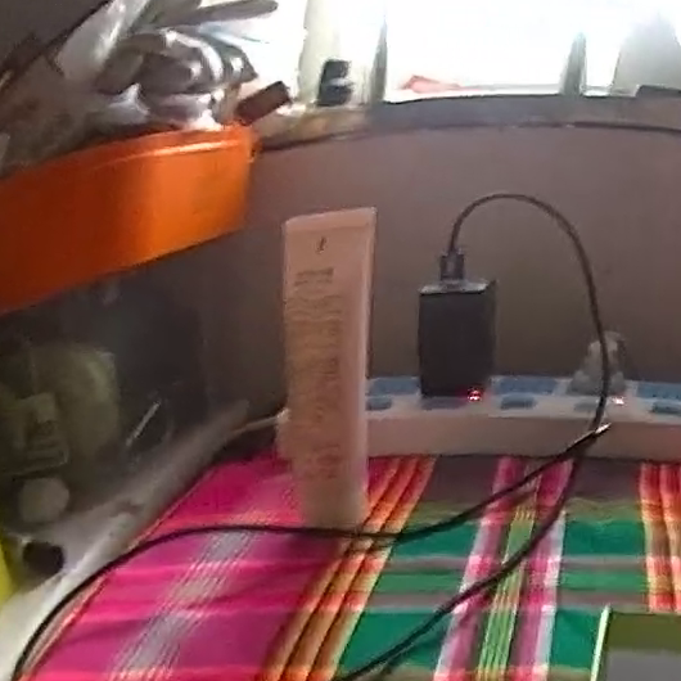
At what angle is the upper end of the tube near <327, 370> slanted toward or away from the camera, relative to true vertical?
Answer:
Away by 5 degrees
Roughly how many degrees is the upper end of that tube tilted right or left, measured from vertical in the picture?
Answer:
Right by 2 degrees
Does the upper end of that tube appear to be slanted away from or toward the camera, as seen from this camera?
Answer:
Toward
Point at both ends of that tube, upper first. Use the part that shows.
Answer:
<339, 210> and <329, 532>
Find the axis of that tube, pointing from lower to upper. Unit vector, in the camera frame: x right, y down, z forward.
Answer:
x=-0.02, y=-0.99, z=-0.13
